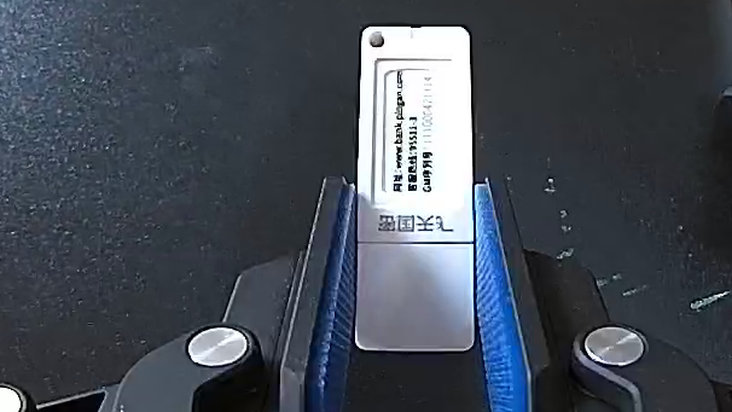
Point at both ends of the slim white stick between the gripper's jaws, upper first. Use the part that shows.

<415, 26> and <411, 353>

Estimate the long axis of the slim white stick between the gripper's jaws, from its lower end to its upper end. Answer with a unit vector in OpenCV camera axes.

[0.03, -0.98, 0.22]

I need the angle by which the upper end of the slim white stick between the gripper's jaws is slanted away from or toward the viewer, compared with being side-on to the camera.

away by 15 degrees

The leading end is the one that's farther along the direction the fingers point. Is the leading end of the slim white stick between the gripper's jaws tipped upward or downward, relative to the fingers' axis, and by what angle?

up by 48 degrees

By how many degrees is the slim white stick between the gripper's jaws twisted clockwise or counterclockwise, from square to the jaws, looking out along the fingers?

CW by 1 degree

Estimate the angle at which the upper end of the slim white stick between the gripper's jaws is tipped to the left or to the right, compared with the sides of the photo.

right by 1 degree

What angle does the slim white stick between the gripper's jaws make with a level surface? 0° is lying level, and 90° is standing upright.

3 degrees

